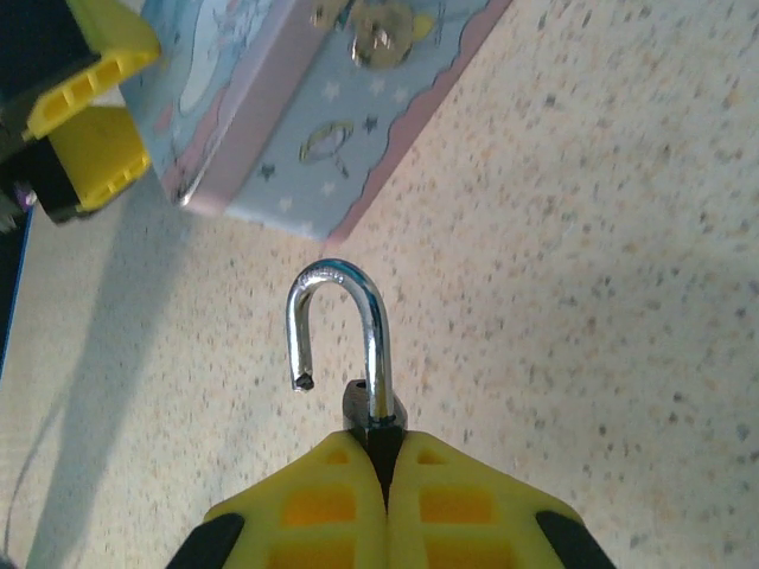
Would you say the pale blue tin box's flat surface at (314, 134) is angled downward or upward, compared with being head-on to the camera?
down
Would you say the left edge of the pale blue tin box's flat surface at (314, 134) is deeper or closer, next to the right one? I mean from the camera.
closer
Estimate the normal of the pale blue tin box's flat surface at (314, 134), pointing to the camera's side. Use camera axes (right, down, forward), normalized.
[0.53, 0.64, -0.55]
